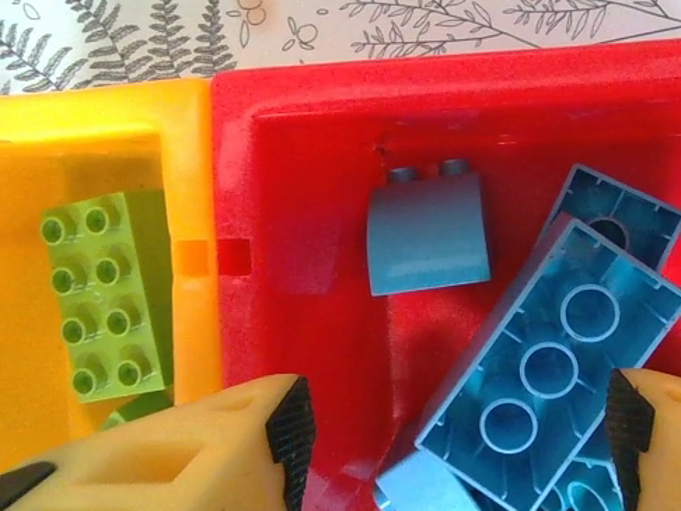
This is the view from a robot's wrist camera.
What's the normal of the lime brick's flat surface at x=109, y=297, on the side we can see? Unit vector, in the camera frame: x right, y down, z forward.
x=-0.32, y=0.13, z=-0.94
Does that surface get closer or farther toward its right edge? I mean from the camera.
closer
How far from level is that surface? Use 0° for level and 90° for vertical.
3°
